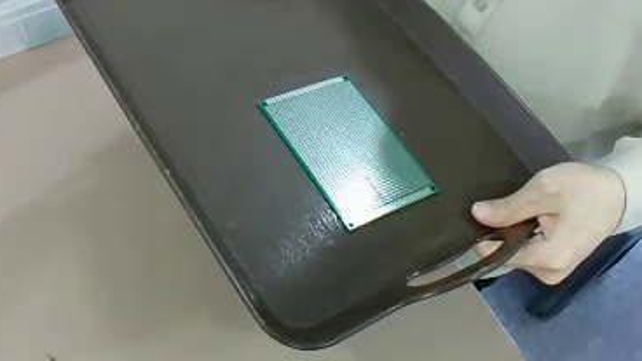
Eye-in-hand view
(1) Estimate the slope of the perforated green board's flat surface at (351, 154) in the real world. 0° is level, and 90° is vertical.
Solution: 3°
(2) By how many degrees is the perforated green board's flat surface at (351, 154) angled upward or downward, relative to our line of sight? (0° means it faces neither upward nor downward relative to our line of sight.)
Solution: 38° upward
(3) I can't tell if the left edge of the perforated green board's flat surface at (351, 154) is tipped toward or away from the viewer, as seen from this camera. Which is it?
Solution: Toward the viewer
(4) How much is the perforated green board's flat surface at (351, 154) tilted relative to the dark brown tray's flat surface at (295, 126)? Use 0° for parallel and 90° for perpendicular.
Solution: 0°
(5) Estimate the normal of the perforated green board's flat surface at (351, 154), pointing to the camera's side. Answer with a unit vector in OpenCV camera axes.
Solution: [0.20, -0.57, -0.80]
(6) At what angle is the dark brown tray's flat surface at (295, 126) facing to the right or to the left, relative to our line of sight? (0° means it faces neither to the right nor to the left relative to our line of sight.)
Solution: 13° to the right
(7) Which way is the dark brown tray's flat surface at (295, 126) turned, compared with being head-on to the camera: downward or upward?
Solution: Upward
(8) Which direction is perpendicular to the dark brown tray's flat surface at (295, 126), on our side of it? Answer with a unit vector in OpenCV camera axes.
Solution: [0.20, -0.57, -0.80]
